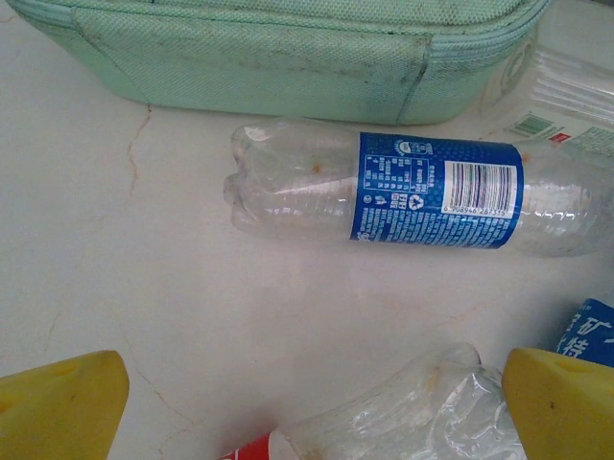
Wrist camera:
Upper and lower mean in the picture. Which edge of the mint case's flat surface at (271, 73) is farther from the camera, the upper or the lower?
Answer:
The lower edge.
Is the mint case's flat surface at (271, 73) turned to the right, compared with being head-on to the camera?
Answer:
No.
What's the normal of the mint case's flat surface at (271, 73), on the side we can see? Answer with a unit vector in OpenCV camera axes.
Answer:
(-0.12, 0.99, -0.12)
